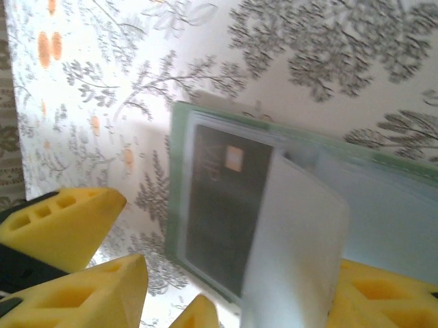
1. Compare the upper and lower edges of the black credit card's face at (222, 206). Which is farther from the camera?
Lower
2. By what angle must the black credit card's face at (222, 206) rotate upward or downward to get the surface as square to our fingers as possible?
Turn it 11 deg down
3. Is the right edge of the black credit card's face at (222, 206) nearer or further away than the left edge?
Nearer
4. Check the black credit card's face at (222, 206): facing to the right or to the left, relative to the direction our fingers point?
Left
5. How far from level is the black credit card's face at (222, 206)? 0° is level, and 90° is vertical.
4 deg
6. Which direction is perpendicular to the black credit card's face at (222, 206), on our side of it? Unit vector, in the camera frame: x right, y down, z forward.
(-0.70, 0.19, -0.69)
